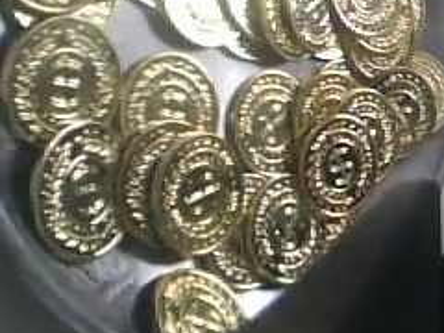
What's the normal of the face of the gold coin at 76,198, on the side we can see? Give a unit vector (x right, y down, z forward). x=0.81, y=-0.08, z=-0.58
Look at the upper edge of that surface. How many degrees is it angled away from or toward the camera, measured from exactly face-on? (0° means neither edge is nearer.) Away by 5°.
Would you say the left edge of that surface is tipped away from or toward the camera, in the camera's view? Toward.
